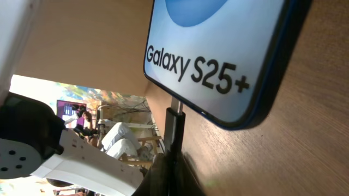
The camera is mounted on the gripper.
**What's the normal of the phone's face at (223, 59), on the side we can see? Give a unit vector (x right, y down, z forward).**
(-0.82, -0.05, -0.58)

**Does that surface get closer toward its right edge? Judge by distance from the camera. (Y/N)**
Y

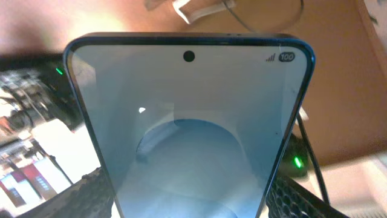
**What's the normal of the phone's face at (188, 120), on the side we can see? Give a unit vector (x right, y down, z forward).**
(-0.01, 0.52, -0.85)

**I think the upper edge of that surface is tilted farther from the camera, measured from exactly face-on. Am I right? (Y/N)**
N

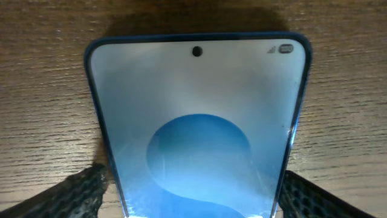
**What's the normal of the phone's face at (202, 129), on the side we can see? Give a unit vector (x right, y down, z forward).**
(0.01, 0.41, -0.91)

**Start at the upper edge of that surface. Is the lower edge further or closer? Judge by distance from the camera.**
further

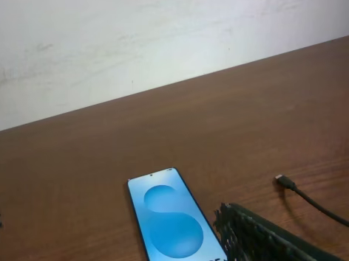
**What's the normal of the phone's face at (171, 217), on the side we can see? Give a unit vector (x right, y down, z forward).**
(-0.11, -0.83, -0.55)

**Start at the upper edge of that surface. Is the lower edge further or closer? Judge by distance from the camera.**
closer

